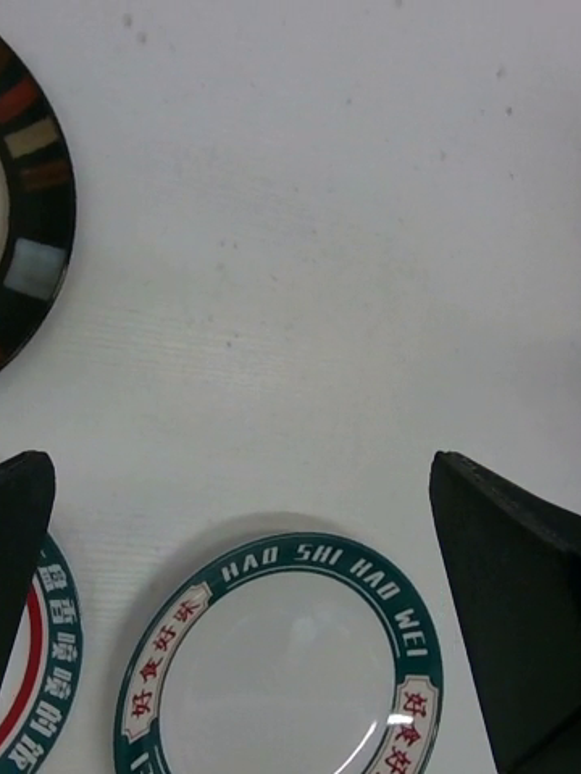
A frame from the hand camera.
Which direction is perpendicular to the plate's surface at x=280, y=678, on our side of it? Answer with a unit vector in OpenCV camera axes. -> x=0.38, y=-0.03, z=-0.92
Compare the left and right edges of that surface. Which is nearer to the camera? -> the left edge
